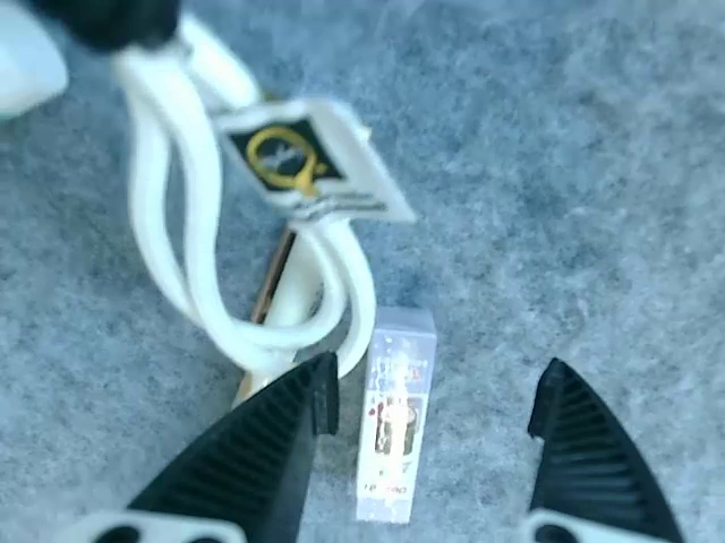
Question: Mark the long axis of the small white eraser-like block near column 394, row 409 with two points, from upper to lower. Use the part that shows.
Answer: column 411, row 307 and column 376, row 523

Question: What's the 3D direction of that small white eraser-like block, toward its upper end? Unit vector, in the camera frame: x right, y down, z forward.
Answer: (0.12, -0.94, -0.32)

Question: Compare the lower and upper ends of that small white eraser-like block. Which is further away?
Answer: lower

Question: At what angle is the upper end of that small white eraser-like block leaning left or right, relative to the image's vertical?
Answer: right by 9 degrees

